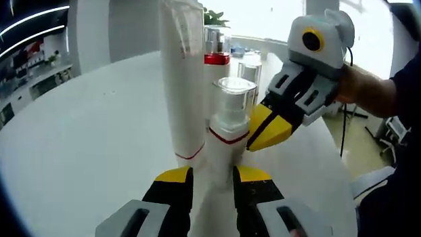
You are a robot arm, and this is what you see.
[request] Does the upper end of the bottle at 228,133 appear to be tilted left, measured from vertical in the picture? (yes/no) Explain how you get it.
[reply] Ends: upper 236,77; lower 217,188
Result: no
